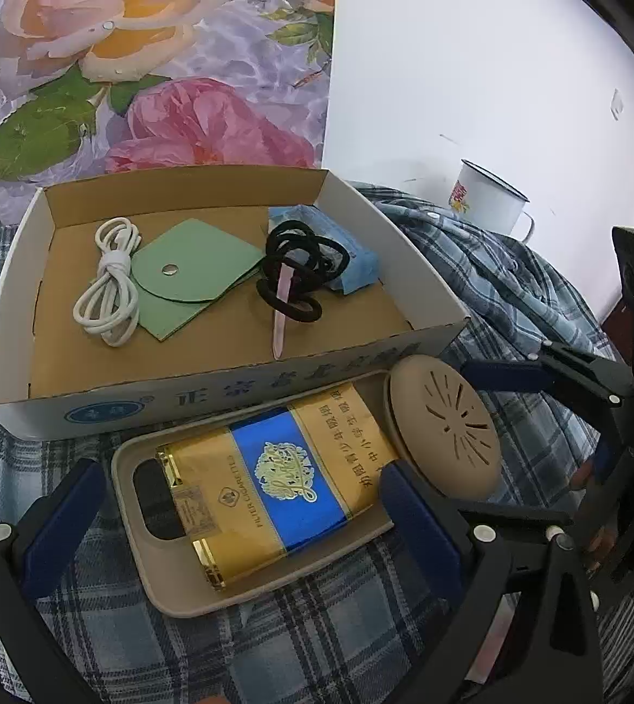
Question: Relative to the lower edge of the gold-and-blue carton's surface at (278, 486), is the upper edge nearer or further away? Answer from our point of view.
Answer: Further away

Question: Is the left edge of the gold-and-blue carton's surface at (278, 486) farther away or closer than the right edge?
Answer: Closer

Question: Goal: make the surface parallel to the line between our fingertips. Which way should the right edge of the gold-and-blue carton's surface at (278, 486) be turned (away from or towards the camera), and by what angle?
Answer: Turn it 6° towards the camera

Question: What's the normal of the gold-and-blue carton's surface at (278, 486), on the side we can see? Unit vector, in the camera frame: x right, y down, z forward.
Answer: (0.31, -0.55, -0.77)

